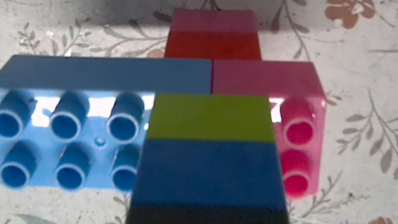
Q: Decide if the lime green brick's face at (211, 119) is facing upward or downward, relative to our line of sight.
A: Upward
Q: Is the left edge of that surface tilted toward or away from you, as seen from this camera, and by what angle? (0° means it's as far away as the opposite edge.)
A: 3° toward me
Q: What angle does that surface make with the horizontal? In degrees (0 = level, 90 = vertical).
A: 90°
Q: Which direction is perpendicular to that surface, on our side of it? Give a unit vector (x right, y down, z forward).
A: x=0.02, y=-0.83, z=-0.55
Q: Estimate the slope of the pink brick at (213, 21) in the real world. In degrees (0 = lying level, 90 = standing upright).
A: 1°
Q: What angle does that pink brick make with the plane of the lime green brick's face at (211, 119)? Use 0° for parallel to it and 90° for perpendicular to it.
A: 2°
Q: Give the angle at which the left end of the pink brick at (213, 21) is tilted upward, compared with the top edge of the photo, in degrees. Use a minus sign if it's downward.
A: 1
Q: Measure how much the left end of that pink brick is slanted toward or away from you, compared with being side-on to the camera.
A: 2° away from me
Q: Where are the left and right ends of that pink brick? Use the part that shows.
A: (170, 20) and (257, 22)
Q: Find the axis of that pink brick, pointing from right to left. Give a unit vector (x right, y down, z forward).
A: x=-1.00, y=-0.03, z=0.06
